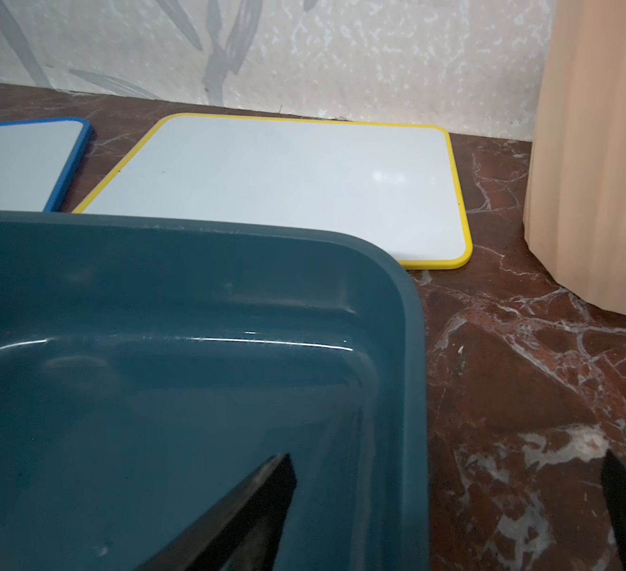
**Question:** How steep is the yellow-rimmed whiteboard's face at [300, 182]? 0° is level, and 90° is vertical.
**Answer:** 0 degrees

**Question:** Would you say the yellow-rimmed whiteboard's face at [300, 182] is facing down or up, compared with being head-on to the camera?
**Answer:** Up

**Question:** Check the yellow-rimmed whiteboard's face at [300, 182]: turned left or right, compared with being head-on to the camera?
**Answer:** Left

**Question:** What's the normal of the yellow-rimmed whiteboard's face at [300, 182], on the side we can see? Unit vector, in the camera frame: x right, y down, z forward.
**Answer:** (-0.20, -0.65, -0.74)

